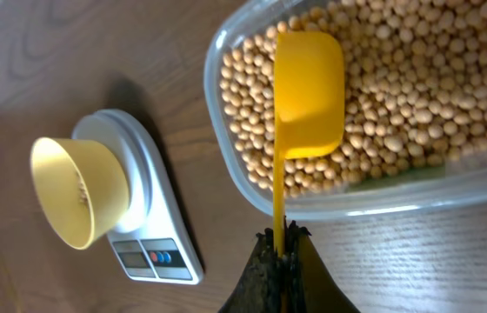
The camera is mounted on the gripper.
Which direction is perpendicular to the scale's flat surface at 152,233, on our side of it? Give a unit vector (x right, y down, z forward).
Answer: x=-0.56, y=0.34, z=-0.76
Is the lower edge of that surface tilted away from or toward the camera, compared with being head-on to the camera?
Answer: away
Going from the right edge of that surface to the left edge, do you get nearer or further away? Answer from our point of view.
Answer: further away
